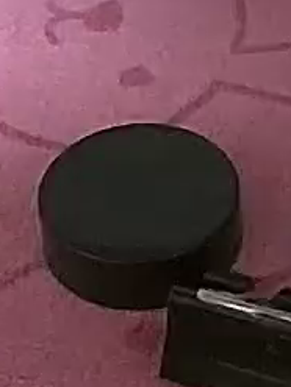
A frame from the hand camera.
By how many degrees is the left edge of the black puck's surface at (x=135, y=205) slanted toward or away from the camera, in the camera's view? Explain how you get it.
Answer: Normal (right, down, forward): (-0.07, -0.71, -0.70)
Result: 6 degrees away from the camera
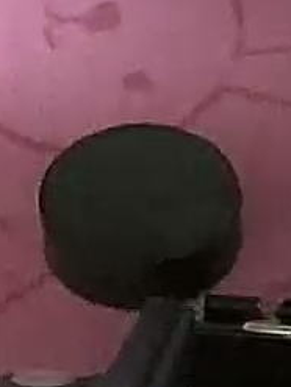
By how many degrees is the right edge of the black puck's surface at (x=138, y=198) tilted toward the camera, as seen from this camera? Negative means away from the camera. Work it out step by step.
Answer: Normal (right, down, forward): (-0.04, -0.70, -0.71)
Result: 4
